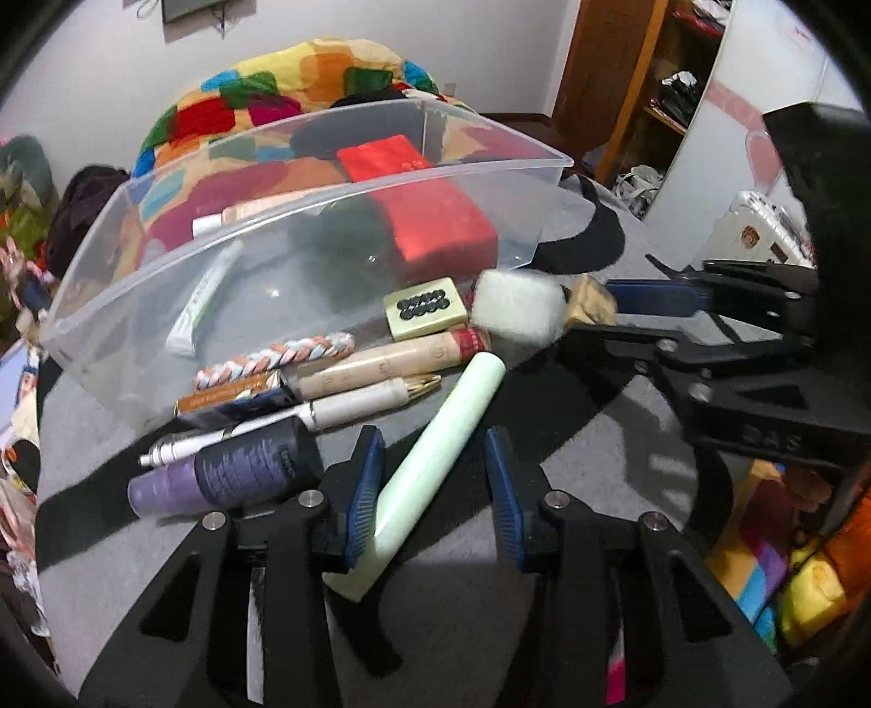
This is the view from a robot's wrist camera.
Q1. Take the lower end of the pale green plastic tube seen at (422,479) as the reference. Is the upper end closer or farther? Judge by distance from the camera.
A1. farther

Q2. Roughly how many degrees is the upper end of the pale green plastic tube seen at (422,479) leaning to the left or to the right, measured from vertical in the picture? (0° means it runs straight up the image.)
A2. 31 degrees right

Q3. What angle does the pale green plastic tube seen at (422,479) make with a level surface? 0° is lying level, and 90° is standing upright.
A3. 0 degrees

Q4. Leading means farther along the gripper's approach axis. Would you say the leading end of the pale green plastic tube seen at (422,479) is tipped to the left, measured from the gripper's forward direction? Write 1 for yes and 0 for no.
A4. 0

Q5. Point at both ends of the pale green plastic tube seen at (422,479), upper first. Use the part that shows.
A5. (493,354) and (346,598)

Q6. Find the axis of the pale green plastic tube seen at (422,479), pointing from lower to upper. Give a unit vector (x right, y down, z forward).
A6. [0.48, -0.69, 0.54]

